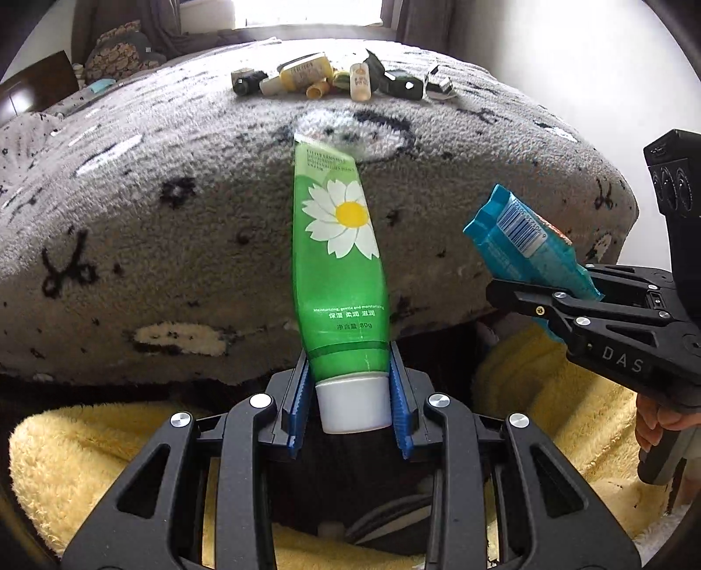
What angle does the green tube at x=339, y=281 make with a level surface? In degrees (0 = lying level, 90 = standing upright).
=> 6 degrees
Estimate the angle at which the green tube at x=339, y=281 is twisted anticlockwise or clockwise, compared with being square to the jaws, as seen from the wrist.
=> 11 degrees anticlockwise
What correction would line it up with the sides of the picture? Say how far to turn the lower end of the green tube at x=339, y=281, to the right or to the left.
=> turn it 8 degrees to the left
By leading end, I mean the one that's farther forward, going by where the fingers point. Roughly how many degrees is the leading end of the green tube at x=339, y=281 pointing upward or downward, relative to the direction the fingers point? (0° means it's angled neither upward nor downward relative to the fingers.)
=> 47 degrees upward
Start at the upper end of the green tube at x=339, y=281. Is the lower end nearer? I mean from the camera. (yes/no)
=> yes
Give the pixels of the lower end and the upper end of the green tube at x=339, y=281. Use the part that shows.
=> x=361, y=431 and x=320, y=131
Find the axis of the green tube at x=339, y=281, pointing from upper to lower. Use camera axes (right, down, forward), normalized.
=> x=0.14, y=0.88, z=-0.45
